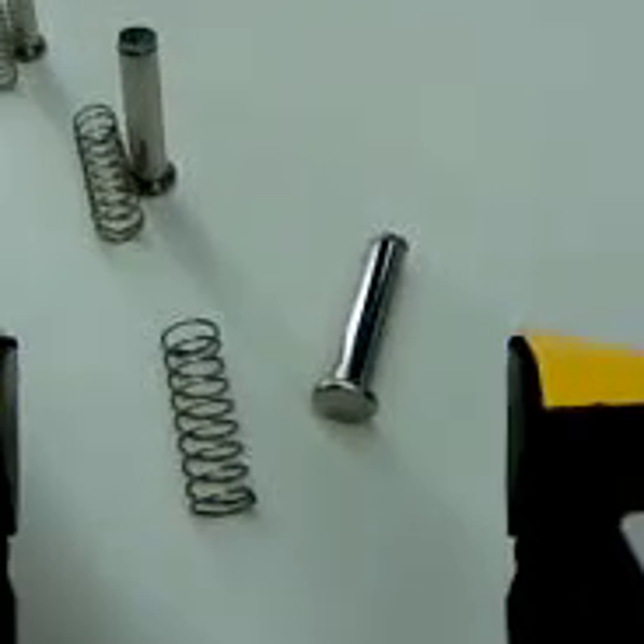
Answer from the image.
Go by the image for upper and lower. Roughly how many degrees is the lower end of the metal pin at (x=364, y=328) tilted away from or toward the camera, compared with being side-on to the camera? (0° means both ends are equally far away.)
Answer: 41 degrees toward the camera.
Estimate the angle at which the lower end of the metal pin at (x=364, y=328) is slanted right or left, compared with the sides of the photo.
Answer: 16 degrees left.
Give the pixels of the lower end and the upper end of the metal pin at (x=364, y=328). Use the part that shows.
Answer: (x=337, y=421) and (x=390, y=233)
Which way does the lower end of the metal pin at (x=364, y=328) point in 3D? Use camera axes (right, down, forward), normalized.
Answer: x=-0.24, y=0.73, z=-0.64
